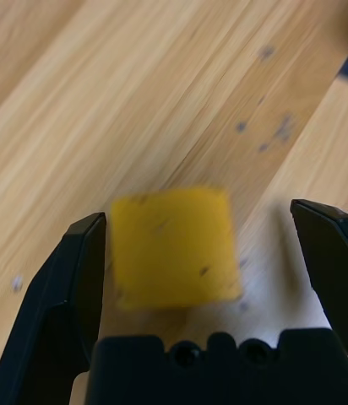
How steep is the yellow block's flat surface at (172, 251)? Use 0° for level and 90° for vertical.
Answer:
2°
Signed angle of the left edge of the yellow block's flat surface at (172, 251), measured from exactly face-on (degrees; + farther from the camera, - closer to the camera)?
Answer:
5
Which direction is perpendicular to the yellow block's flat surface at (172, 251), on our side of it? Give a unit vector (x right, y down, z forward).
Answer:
[-0.08, -0.24, -0.97]
